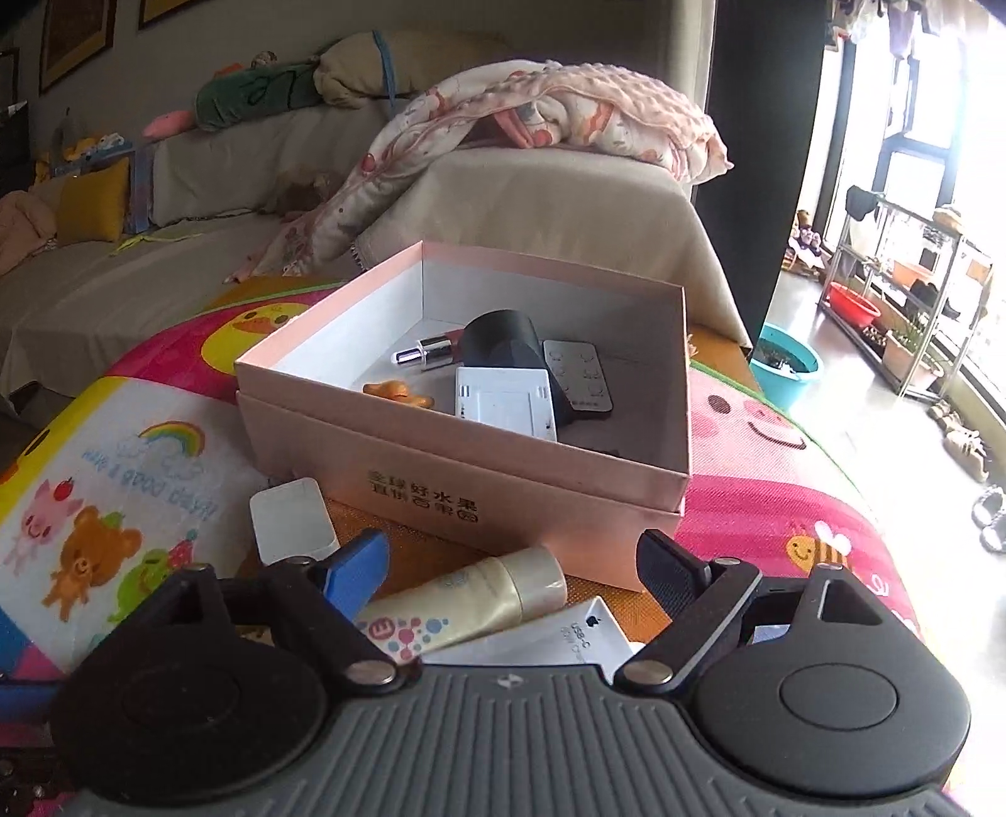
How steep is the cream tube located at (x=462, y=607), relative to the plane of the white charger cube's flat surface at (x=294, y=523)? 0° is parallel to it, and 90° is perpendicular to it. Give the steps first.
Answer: Ends: left (x=362, y=640); right (x=561, y=570)
Axis, right to left (right, down, forward): [-0.90, 0.21, -0.39]
Other normal: [0.05, -0.80, -0.60]
Result: 1 deg
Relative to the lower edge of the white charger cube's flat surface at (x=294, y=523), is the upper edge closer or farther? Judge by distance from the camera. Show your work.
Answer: Normal (right, down, forward): [0.05, -0.80, -0.60]
Result: farther
